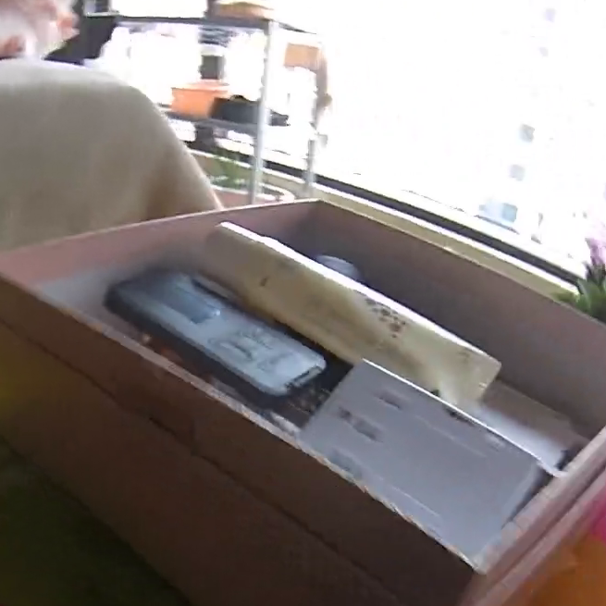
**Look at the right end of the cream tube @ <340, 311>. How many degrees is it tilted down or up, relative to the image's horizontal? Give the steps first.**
Ends: right <487, 394>; left <188, 239>
Result: down by 27°

